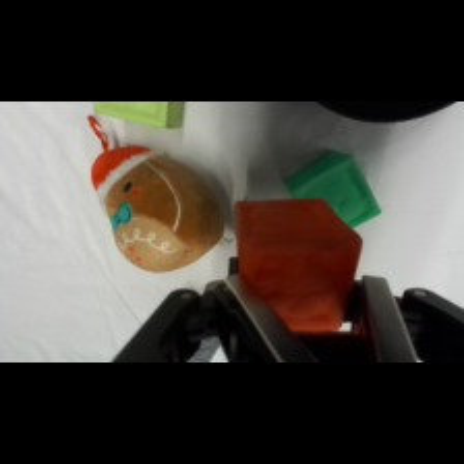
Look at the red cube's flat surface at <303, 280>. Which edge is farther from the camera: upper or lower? lower
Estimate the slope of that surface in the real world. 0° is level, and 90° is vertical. 4°
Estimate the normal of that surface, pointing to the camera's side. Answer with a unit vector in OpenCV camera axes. (0.00, 0.37, -0.93)
